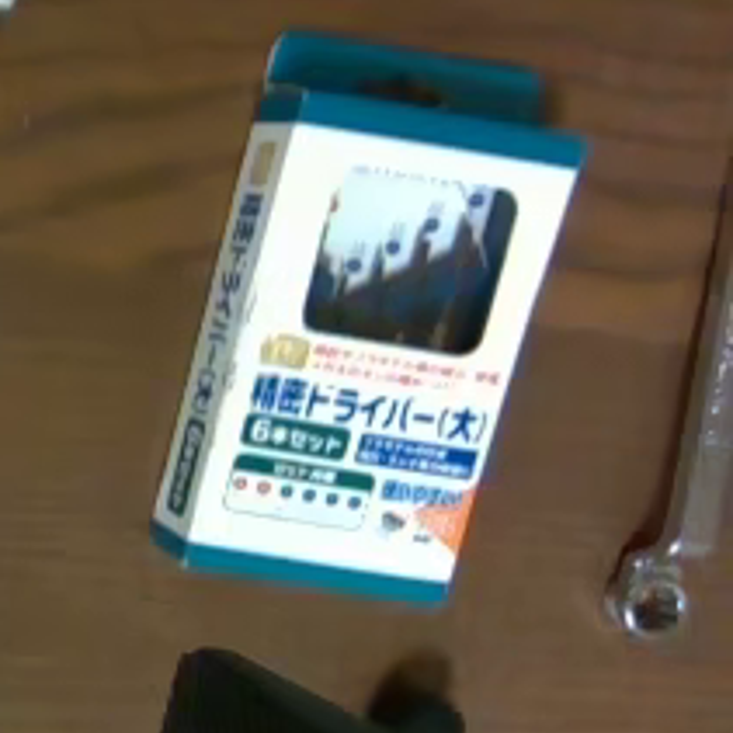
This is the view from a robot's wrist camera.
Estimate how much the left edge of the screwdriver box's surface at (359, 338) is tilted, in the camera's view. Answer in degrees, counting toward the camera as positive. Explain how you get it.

Normal (right, down, forward): (0.53, 0.18, -0.83)
Result: 32

